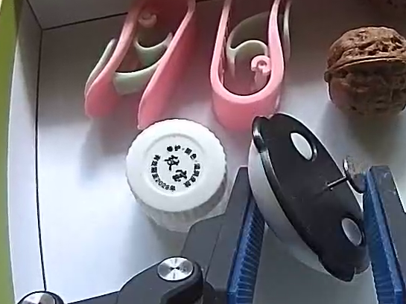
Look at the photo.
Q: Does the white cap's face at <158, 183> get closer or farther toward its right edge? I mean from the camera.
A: closer
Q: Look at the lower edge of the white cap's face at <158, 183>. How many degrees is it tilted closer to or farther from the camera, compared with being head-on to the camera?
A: closer by 19°
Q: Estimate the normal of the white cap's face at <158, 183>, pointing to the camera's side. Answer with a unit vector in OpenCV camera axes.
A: (-0.08, -0.39, -0.92)
